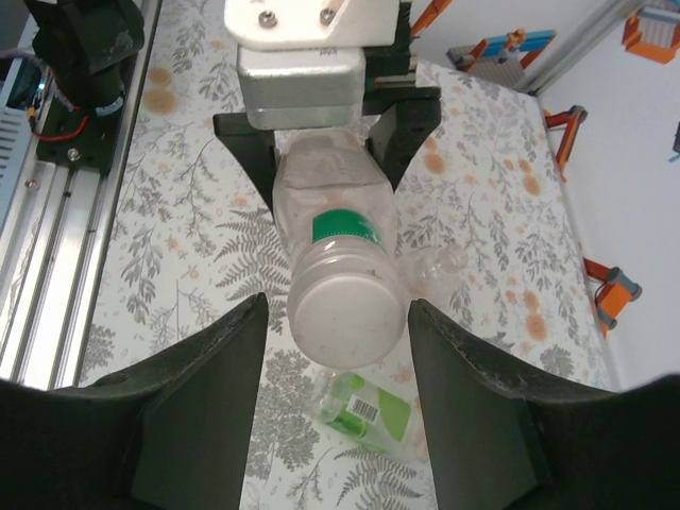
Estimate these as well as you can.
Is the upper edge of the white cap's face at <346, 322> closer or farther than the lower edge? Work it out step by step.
Normal (right, down, forward): x=0.12, y=0.40, z=-0.91
Result: closer
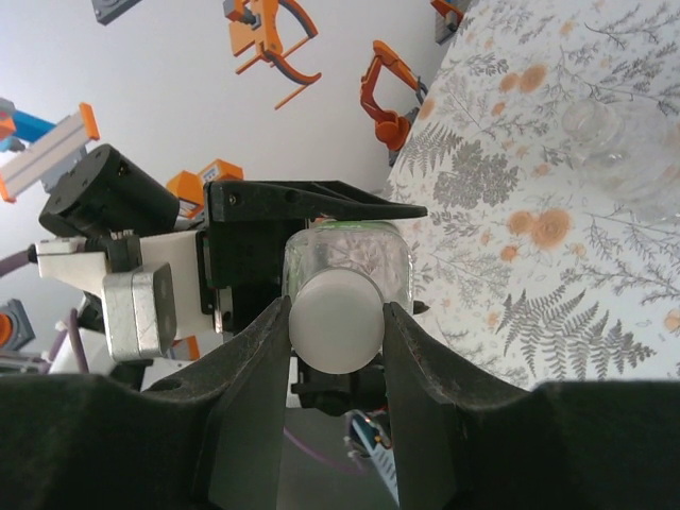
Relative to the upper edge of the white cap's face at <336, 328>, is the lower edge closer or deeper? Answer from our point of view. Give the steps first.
Normal (right, down, forward): x=-0.01, y=0.17, z=-0.99
Result: deeper
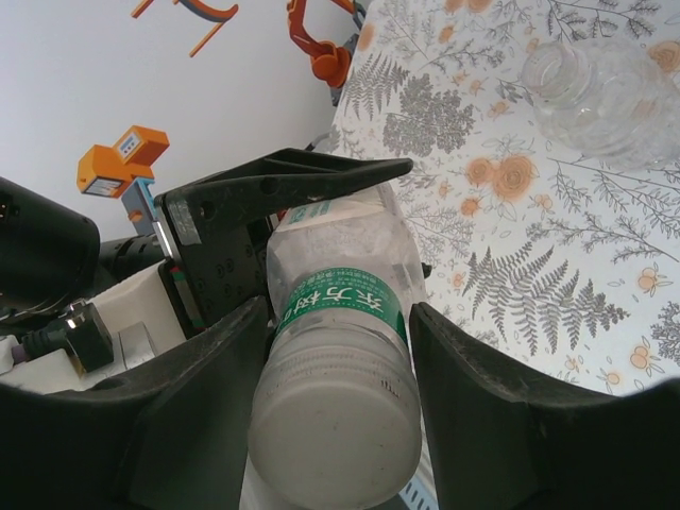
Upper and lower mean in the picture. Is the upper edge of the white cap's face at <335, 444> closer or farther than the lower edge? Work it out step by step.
Normal (right, down, forward): x=-0.10, y=0.30, z=-0.95
Result: closer
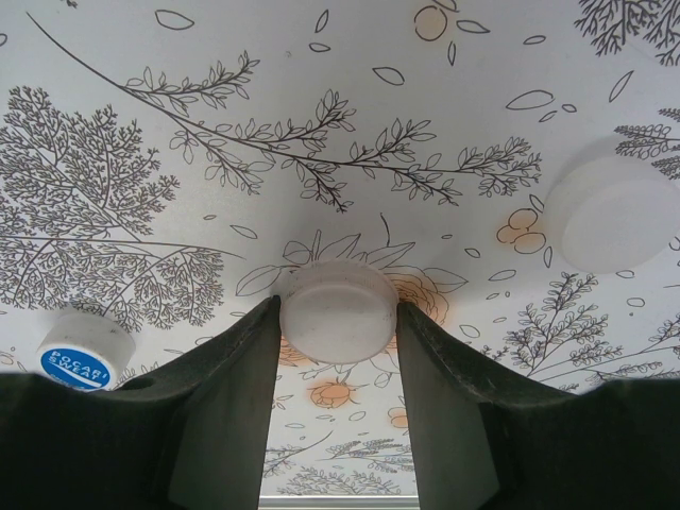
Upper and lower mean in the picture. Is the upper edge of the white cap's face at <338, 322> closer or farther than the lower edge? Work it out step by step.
Normal (right, down, forward): x=-0.03, y=0.53, z=-0.85
Result: closer
